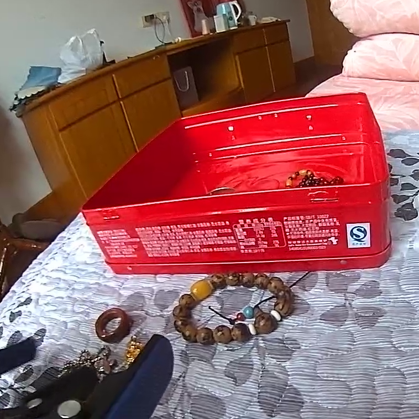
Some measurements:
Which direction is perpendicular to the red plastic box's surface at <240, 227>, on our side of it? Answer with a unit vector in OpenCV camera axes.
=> (-0.31, 0.54, -0.78)
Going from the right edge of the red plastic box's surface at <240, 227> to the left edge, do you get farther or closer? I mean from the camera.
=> Farther.
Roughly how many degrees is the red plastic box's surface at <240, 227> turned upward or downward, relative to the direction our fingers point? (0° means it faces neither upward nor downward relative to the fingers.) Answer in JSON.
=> {"direction": "down", "degrees": 23}
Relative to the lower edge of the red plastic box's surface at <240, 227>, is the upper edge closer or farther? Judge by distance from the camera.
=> Closer.
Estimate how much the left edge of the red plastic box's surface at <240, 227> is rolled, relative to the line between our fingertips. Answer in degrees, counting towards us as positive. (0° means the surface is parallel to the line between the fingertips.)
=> -5
